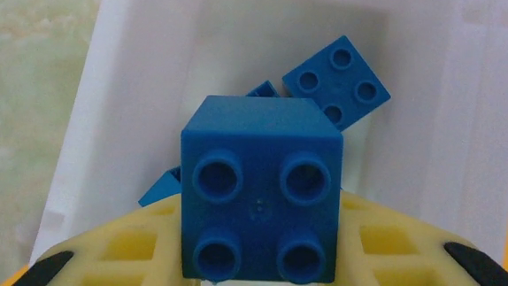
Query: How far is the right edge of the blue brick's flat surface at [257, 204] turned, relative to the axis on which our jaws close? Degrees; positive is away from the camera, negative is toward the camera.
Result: -1
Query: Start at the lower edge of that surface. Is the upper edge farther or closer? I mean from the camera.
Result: closer
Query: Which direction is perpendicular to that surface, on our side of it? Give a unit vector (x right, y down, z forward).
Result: x=-0.01, y=0.29, z=-0.96
